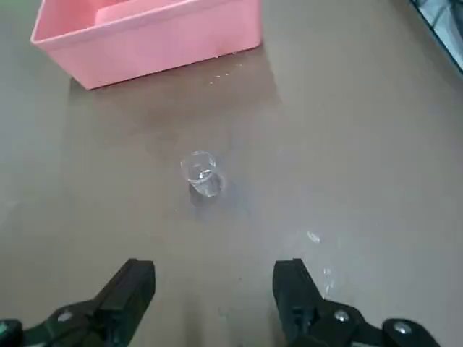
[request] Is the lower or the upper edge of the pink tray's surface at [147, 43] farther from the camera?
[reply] Lower.
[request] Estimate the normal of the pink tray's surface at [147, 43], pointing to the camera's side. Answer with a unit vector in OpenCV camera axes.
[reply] x=0.15, y=0.91, z=-0.38
